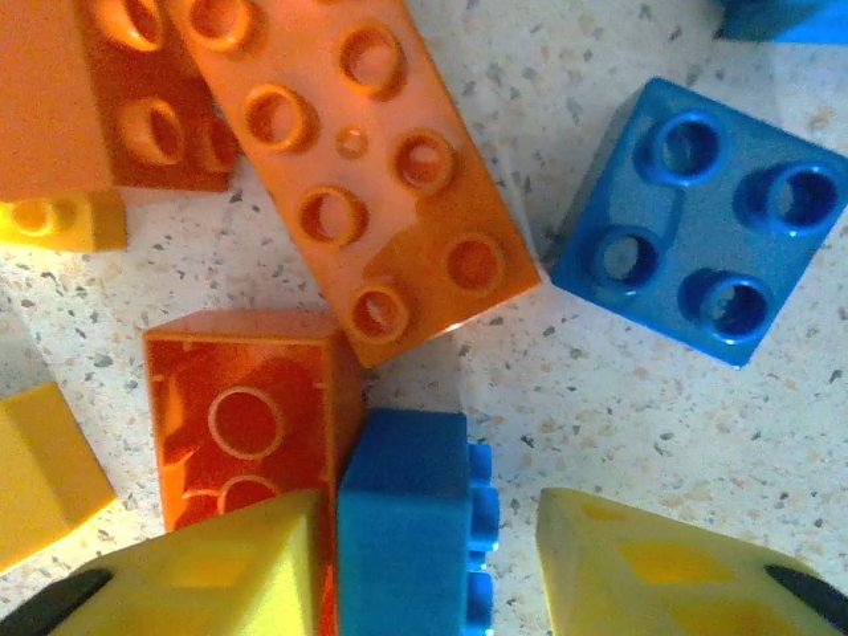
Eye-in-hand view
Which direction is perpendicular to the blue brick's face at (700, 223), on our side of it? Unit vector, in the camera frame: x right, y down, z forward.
x=-0.16, y=0.18, z=-0.97
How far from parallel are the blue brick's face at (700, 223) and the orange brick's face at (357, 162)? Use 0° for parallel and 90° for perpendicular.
2°.
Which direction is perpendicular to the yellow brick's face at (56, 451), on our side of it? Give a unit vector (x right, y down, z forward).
x=0.89, y=-0.35, z=-0.28
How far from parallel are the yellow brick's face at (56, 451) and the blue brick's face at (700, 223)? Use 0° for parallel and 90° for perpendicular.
86°.
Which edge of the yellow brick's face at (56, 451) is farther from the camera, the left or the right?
The right edge.
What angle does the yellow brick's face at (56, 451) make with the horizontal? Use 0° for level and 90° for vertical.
86°.
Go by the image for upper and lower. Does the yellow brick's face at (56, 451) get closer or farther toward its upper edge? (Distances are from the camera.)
Farther.
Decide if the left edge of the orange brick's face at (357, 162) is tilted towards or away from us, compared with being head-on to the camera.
Away from us.
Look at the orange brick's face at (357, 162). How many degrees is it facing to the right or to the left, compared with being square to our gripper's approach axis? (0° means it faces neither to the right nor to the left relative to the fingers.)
7° to the left.
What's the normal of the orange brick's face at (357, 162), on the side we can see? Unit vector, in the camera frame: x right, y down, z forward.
x=-0.14, y=0.20, z=-0.97
